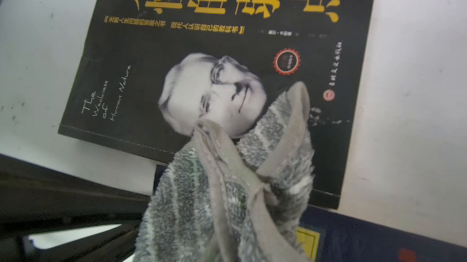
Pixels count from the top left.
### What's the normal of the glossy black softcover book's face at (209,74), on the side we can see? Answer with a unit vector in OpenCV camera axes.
(-0.31, -0.28, -0.91)

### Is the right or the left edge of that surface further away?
Left.

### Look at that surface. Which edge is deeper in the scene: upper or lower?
Upper.

